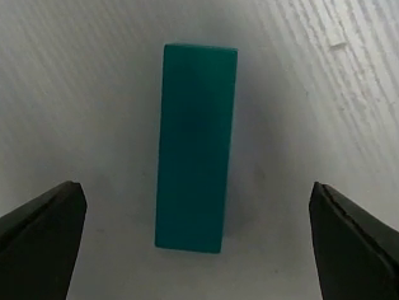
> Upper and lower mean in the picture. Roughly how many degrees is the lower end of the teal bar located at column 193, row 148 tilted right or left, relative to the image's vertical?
Left by 4°.
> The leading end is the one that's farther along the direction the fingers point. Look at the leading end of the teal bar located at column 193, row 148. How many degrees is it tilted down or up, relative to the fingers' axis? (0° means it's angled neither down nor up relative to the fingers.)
Up by 53°.
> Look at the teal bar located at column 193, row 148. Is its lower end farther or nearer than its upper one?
Farther.
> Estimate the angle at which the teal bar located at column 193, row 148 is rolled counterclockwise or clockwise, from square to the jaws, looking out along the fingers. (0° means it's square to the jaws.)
Clockwise by 6°.
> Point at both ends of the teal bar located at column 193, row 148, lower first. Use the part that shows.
column 186, row 251 and column 201, row 45
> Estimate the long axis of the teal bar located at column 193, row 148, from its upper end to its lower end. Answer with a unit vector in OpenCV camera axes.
x=-0.08, y=0.96, z=0.26
